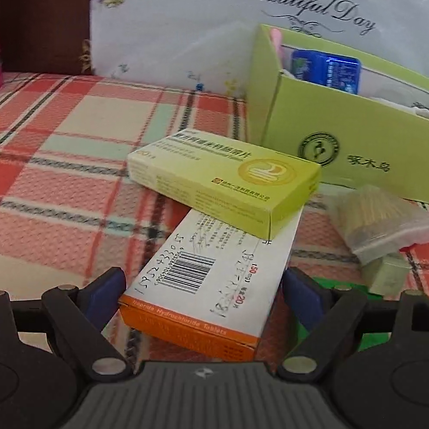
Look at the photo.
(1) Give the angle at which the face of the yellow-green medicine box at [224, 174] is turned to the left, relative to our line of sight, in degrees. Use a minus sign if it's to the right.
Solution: 6
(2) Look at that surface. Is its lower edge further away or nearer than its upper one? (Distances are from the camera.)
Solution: Nearer.
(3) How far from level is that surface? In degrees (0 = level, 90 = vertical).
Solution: 20°.
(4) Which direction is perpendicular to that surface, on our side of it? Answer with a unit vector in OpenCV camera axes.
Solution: x=-0.06, y=-0.84, z=-0.55
